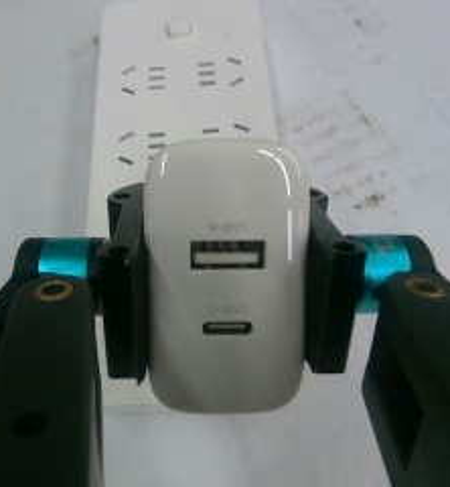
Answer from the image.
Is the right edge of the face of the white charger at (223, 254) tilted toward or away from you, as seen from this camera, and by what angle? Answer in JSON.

{"direction": "away", "degrees": 4}

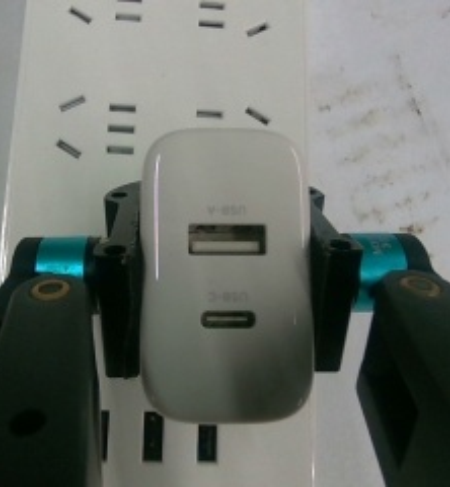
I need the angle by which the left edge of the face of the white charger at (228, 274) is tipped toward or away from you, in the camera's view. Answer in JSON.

{"direction": "toward", "degrees": 8}

